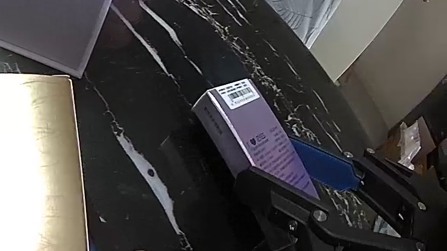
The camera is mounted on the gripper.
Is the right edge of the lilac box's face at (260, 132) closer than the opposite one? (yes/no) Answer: No
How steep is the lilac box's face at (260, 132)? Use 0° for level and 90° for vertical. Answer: 5 degrees
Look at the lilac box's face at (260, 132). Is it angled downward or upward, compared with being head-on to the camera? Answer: Up
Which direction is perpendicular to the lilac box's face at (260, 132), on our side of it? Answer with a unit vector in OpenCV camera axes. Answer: (0.63, -0.52, -0.58)
